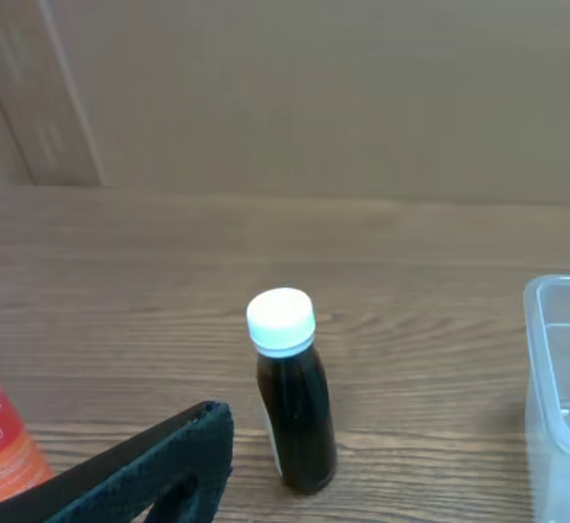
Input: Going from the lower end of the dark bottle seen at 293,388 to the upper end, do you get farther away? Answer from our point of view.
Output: no
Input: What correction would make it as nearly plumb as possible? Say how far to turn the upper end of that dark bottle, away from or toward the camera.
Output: turn it 10° toward the camera
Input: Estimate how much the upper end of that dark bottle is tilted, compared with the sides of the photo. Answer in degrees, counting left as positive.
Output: 9
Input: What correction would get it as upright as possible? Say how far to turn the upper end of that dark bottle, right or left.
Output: turn it 1° left
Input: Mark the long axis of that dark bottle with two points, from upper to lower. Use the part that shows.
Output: 277,289 and 311,494
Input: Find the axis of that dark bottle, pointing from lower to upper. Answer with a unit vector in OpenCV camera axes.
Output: [-0.13, -0.93, -0.33]
